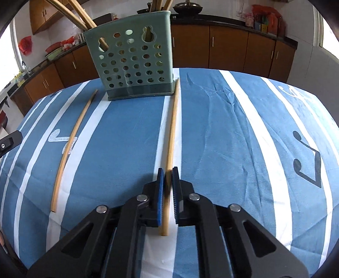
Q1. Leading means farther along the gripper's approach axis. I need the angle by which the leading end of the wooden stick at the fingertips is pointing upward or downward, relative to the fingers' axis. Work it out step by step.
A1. Ends: upper (x=177, y=78); lower (x=162, y=235)
Axis, lower to upper (right, down, forward): (0.08, -0.77, 0.63)
Fingers: (-0.01, -0.26, 0.97)
Result: 36° upward

